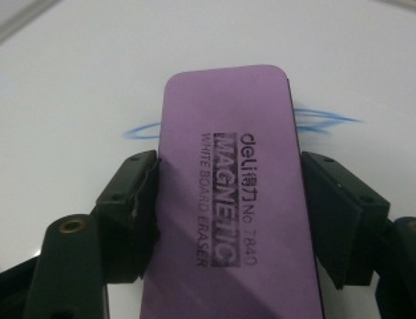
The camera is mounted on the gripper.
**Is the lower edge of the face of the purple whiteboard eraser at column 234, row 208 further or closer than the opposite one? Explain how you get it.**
Normal (right, down, forward): (-0.12, -0.42, -0.90)
Result: Closer

